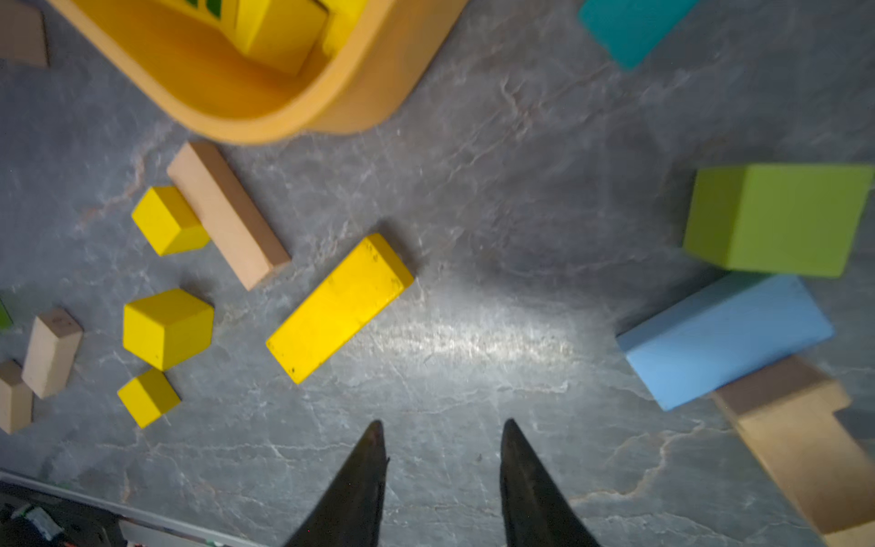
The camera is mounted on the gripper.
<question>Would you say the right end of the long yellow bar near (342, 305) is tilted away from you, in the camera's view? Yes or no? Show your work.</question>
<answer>Ends: right (396, 252); left (280, 367)
Axis, left to right (right, down, forward): (0.72, -0.60, -0.35)
Result: no</answer>
